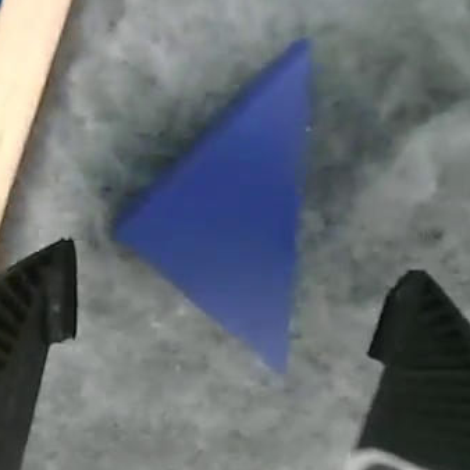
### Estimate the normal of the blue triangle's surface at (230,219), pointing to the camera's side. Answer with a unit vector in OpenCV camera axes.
x=0.14, y=0.49, z=-0.86

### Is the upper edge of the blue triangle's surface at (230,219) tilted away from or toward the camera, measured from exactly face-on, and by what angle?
28° toward the camera.

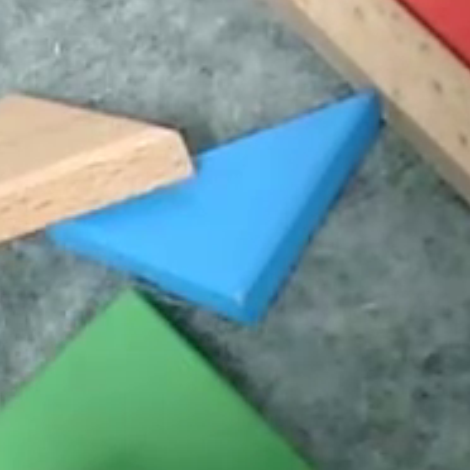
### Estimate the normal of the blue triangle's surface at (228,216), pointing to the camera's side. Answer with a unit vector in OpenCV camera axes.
x=-0.20, y=-0.34, z=-0.92

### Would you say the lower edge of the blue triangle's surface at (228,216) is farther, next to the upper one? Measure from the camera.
No.

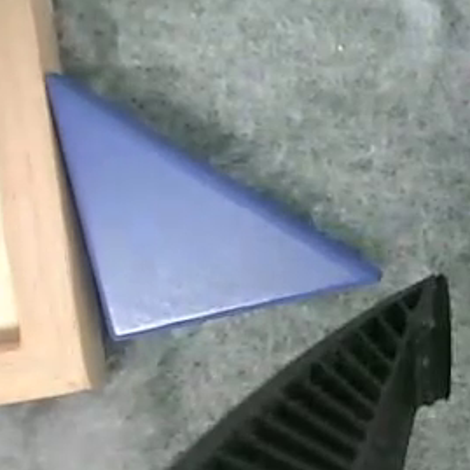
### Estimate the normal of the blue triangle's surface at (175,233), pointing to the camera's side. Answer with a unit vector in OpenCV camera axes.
x=-0.22, y=0.07, z=-0.97

